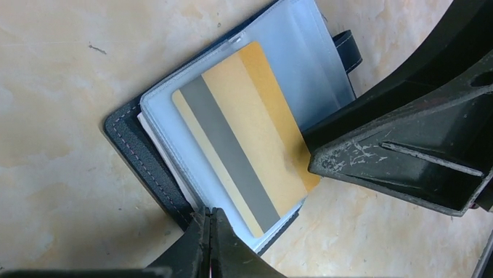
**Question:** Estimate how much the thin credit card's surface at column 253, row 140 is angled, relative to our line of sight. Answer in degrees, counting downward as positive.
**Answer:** -3

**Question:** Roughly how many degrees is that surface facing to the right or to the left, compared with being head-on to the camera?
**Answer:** right by 36°

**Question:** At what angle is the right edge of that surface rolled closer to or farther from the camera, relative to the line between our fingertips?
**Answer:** farther by 28°

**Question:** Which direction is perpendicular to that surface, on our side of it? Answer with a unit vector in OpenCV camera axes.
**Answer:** (0.57, -0.04, -0.82)

